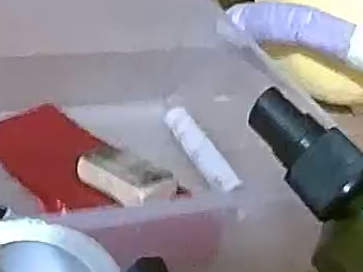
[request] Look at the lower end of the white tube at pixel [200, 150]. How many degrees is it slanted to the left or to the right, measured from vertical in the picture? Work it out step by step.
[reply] Ends: lower [231, 192]; upper [167, 108]
Result: 37° right
